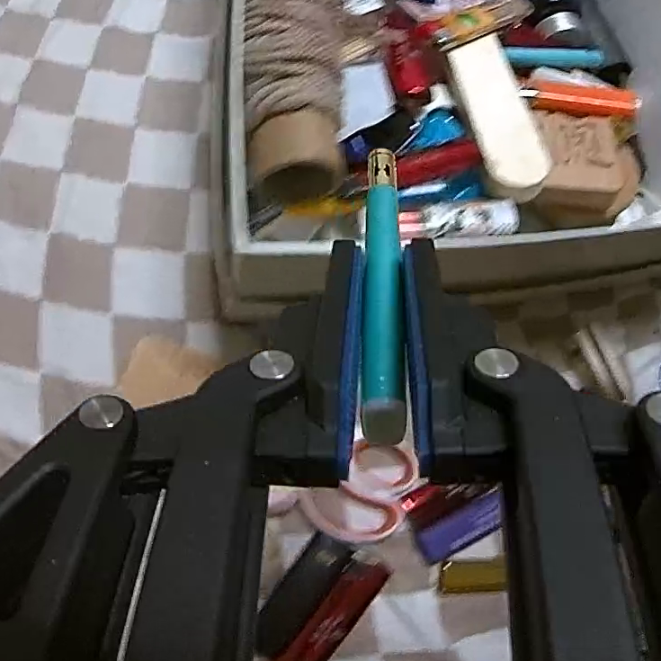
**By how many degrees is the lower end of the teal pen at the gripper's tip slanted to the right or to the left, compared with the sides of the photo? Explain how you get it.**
Ends: lower <380, 444>; upper <383, 149>
Result: to the left by 1 degree

